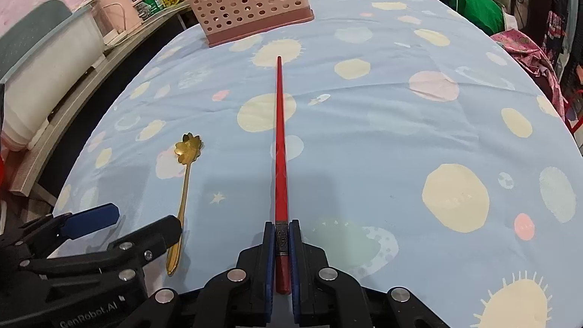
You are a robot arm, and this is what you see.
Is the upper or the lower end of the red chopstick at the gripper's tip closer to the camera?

The lower end

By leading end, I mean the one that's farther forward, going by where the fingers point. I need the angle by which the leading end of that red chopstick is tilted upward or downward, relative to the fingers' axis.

36 deg upward

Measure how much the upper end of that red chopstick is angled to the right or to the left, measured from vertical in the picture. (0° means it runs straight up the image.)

1 deg to the left

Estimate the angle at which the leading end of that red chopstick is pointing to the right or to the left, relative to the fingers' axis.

2 deg to the left

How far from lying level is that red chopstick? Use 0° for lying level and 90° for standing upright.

3 deg

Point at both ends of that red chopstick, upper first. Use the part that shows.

(278, 56) and (283, 294)

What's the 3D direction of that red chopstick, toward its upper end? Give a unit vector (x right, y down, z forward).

(-0.04, -0.76, 0.65)

